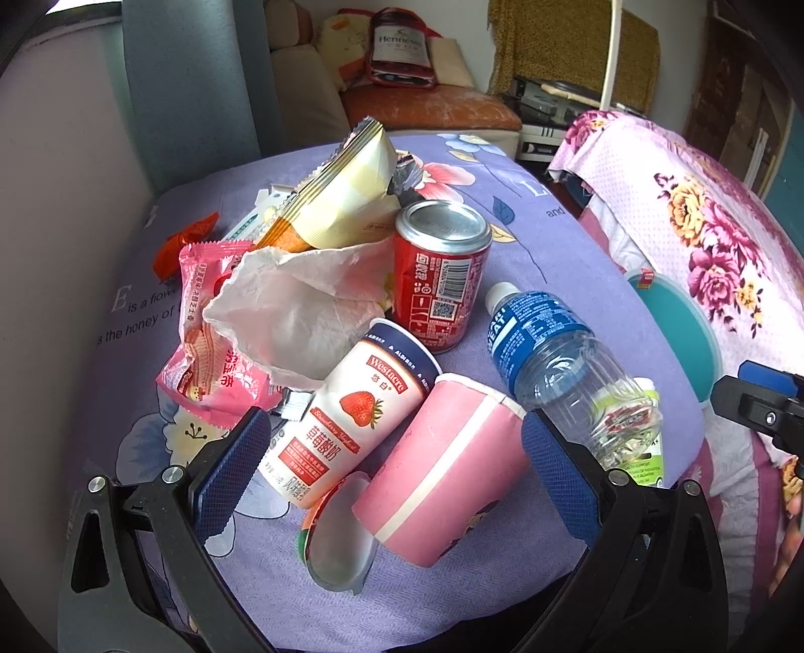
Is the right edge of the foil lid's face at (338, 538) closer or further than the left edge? further
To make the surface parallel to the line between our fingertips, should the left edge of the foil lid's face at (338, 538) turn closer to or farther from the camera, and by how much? turn it farther from the camera by 55°
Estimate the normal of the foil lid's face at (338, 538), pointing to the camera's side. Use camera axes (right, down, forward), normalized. x=0.84, y=-0.20, z=-0.50
